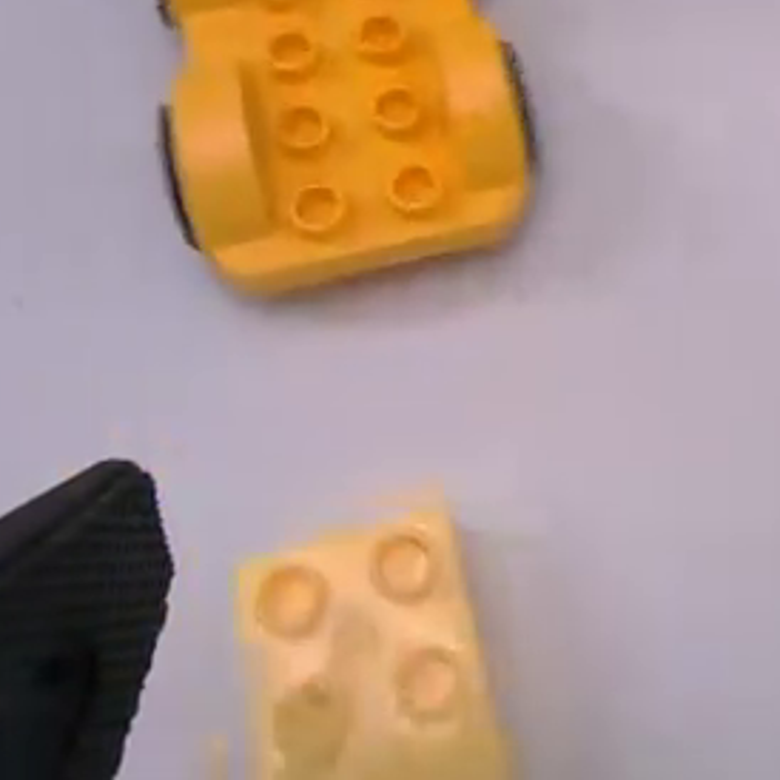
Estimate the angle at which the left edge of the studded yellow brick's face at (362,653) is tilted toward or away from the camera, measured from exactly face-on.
away by 3 degrees
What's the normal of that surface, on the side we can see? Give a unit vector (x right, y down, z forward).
x=-0.04, y=-0.24, z=-0.97
